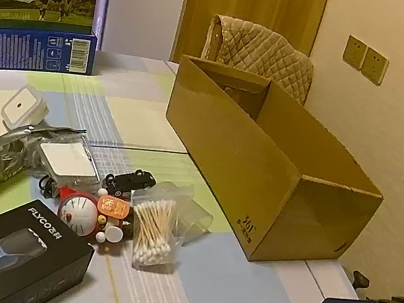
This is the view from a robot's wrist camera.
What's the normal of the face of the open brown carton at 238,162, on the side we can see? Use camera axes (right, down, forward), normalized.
x=-0.86, y=-0.06, z=-0.51

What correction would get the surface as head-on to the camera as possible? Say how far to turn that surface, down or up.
turn it down by 6°

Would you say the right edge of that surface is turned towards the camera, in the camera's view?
yes

